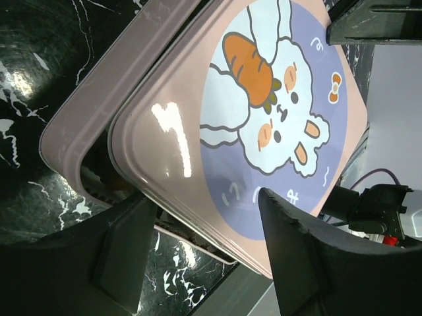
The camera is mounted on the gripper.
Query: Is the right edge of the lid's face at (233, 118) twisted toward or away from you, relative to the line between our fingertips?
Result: Away.
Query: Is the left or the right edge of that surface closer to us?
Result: Left.
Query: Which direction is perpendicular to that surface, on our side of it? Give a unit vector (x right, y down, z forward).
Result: (0.66, 0.12, -0.75)
